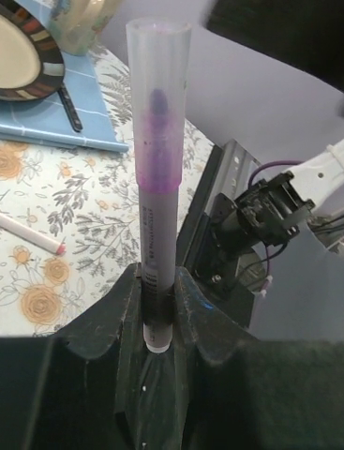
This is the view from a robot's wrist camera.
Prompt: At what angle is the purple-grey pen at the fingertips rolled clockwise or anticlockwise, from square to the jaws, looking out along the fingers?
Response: 1 degree clockwise

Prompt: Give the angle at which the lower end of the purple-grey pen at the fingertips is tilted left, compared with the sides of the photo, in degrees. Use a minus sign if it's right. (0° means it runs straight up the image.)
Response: 1

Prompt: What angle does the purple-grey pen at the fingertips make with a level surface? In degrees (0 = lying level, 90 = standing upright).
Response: 54 degrees

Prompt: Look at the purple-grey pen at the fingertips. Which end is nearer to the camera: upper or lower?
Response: upper

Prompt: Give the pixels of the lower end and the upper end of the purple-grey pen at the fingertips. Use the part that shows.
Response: (156, 352) and (161, 18)

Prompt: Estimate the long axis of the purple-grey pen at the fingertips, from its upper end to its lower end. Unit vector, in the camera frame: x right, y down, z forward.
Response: (-0.04, 0.75, 0.66)

